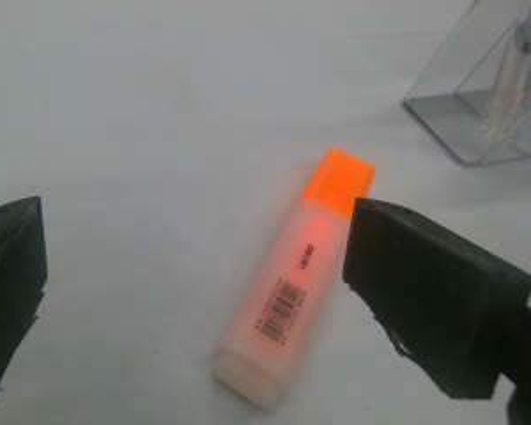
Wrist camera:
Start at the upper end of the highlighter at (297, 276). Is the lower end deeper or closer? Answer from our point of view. Closer.
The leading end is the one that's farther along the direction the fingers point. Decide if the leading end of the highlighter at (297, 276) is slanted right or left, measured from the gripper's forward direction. Right.
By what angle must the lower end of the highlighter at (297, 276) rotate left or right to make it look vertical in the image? Turn it right by 25°.
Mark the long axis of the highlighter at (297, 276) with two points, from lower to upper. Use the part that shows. (241, 396) and (352, 155)
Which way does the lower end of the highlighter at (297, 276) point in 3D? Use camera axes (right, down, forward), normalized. x=-0.37, y=0.66, z=-0.66
